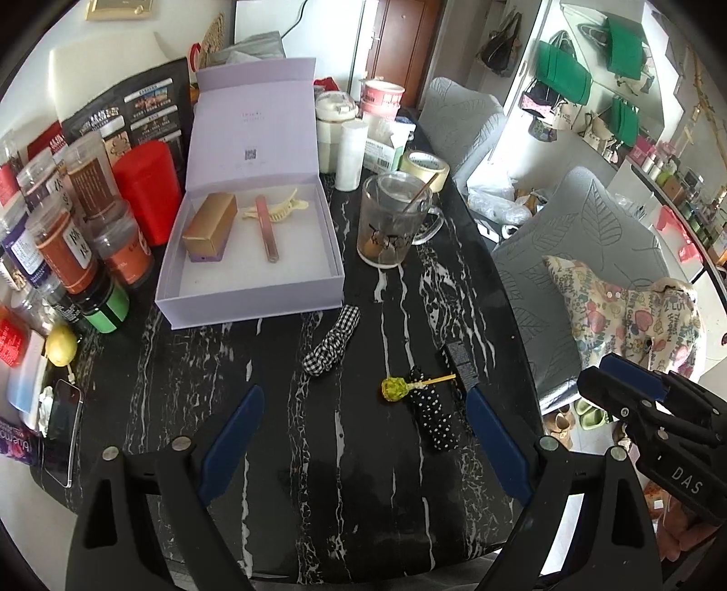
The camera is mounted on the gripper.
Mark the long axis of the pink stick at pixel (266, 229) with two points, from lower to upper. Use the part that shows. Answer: (274, 262) and (259, 195)
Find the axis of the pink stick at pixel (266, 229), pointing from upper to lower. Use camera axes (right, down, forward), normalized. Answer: (0.36, 0.85, -0.38)
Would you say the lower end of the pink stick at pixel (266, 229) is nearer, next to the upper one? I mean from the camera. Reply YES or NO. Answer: YES
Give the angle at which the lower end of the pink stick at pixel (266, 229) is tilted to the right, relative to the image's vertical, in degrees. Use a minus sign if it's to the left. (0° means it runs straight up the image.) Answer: 13
